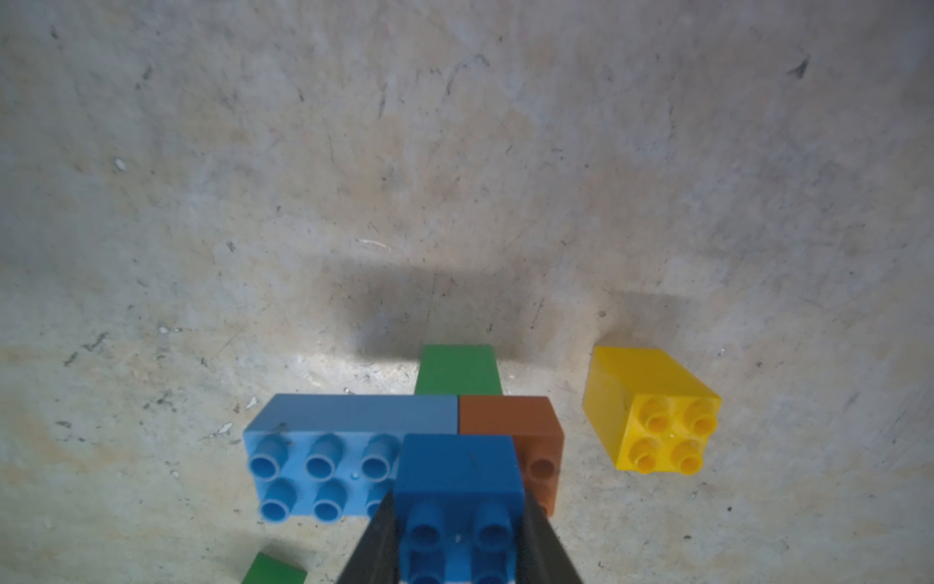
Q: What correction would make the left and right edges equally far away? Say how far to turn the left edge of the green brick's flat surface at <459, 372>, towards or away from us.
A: Turn it away from us by 2°
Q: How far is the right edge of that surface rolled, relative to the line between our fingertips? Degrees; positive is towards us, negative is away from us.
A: -1
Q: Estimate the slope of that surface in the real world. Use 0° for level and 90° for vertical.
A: 83°
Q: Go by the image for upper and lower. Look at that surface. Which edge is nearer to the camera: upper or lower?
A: The lower edge
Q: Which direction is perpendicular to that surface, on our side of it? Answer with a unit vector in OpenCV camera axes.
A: [0.03, -0.91, -0.41]
